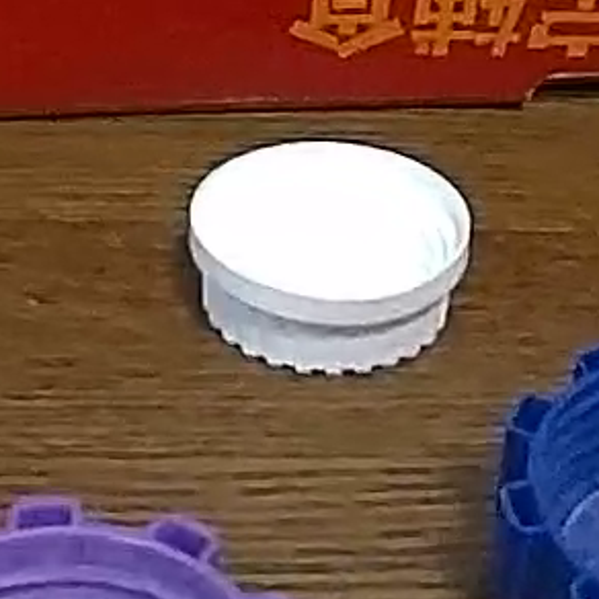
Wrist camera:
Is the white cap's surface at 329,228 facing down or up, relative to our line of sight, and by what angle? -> up by 53 degrees
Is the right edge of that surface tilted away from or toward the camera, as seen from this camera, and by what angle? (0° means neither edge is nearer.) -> away by 7 degrees
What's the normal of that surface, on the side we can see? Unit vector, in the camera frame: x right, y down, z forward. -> (0.07, -0.77, -0.64)
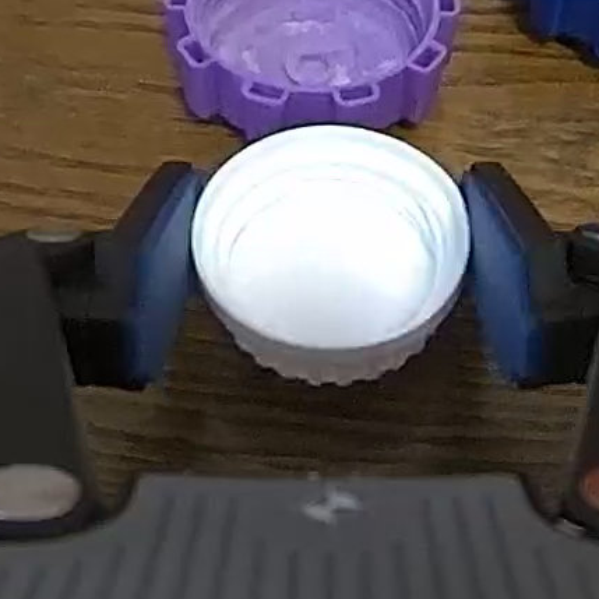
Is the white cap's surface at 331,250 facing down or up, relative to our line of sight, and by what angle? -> up by 27 degrees
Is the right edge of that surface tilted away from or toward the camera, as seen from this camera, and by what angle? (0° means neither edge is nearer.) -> away by 2 degrees
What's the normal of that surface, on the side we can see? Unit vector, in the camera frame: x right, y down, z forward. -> (0.01, -0.42, -0.91)
